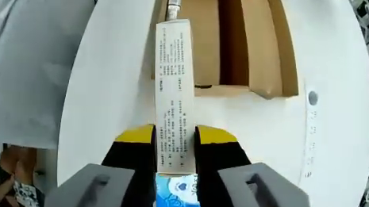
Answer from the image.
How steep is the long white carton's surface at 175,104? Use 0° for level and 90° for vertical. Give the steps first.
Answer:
Normal (right, down, forward): x=-0.06, y=-0.04, z=-1.00
Up: x=0.09, y=-0.10, z=-0.99
Result: 10 degrees
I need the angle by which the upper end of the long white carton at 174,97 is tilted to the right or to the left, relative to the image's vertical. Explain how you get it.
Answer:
Ends: upper 174,19; lower 174,174
Result: 0 degrees
